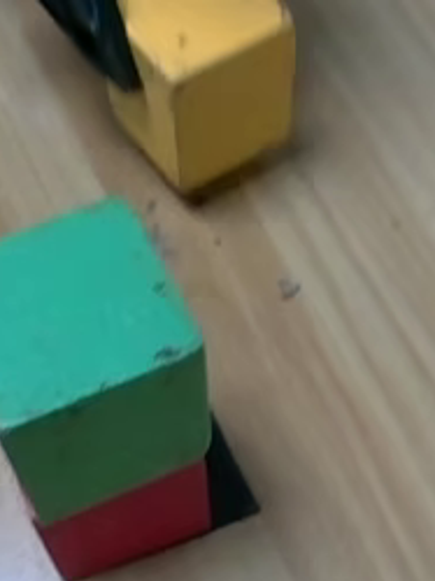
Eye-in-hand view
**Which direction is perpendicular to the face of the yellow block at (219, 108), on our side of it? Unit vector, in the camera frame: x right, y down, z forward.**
x=0.52, y=0.62, z=-0.59

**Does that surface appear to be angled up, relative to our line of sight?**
No

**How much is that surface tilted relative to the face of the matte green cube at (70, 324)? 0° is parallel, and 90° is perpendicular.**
88°

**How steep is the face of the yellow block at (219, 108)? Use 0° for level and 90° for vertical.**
88°

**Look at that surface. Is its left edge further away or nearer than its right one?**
Nearer

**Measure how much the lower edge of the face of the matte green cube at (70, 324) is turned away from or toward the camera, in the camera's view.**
39° toward

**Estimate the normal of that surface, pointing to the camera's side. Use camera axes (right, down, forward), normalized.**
x=-0.06, y=-0.64, z=-0.77

